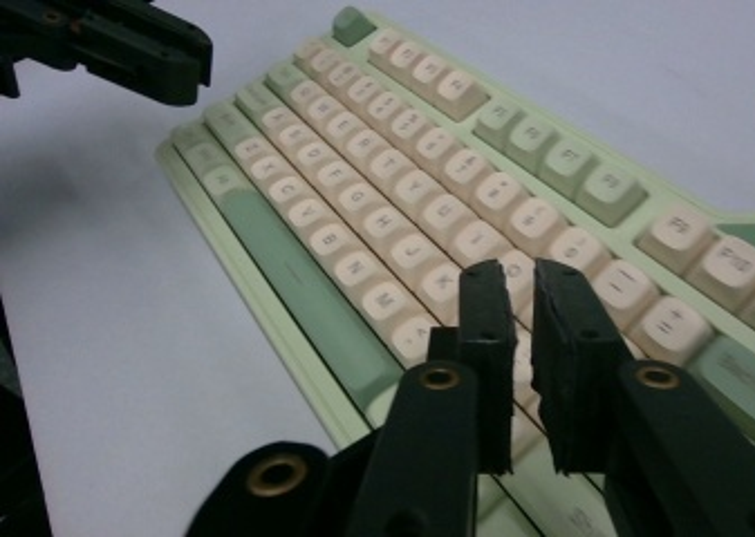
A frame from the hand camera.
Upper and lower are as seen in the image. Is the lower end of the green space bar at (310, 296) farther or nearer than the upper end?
nearer
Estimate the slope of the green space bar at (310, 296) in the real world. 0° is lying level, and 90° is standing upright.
1°
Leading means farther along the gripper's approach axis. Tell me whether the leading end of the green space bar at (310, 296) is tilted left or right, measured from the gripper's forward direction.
left
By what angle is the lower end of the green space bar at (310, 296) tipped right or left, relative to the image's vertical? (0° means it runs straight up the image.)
37° right
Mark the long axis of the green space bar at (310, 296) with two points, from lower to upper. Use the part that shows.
(384, 393) and (230, 192)
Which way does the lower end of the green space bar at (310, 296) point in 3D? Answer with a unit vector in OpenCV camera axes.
x=0.53, y=0.58, z=-0.62
